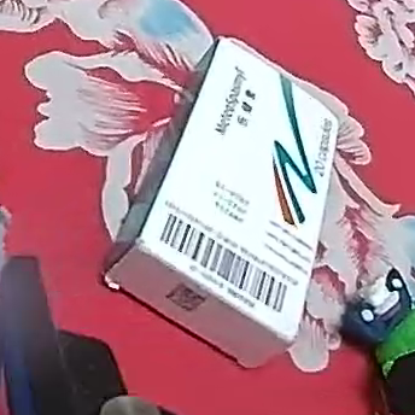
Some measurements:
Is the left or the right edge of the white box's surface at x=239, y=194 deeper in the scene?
right
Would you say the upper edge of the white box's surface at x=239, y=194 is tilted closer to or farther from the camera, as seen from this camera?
farther
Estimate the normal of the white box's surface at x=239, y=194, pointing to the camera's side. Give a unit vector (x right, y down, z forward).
(0.53, -0.48, -0.70)
